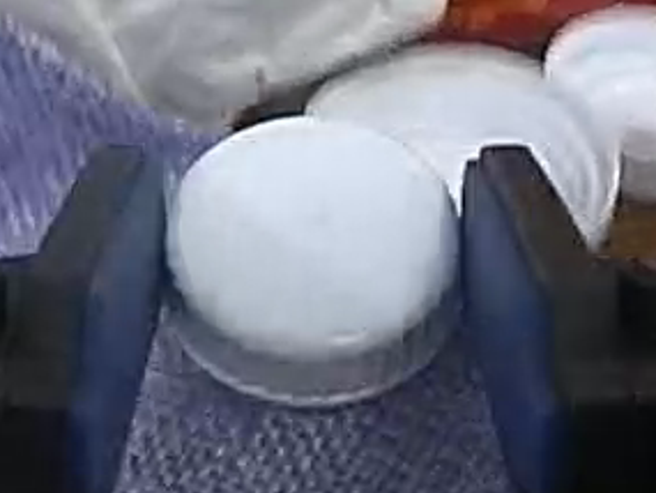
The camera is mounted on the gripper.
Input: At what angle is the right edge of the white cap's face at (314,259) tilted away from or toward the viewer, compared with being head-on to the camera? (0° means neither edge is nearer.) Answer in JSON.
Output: {"direction": "none", "degrees": 0}
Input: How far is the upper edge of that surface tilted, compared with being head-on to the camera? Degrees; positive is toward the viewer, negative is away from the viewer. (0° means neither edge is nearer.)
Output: -30
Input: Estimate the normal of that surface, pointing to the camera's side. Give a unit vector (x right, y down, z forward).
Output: x=0.00, y=-0.50, z=-0.87
